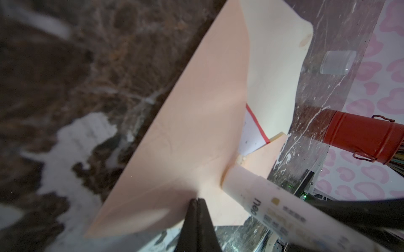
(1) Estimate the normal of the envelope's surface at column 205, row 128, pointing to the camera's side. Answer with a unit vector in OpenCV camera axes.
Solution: (0.63, 0.32, -0.70)
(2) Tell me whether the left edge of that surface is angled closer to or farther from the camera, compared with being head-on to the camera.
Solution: Closer to the camera.
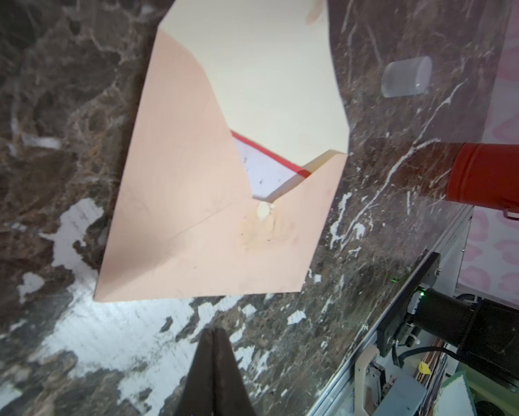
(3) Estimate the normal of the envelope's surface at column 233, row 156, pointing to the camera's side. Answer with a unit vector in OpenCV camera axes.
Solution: (0.68, 0.24, -0.70)
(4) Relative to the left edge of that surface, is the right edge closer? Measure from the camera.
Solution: Nope.
